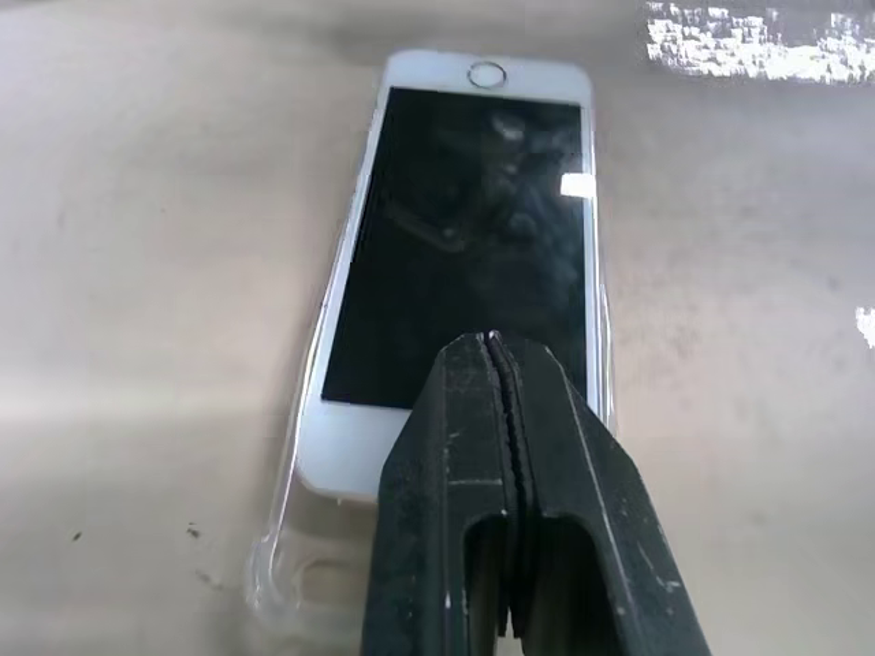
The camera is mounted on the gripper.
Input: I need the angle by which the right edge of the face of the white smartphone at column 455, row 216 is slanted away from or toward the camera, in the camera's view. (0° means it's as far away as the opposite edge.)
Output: away by 5°
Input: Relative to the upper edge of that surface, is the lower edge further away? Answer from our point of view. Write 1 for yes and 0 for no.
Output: 0
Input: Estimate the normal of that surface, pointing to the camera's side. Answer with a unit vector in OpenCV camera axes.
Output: x=0.04, y=-0.48, z=-0.87
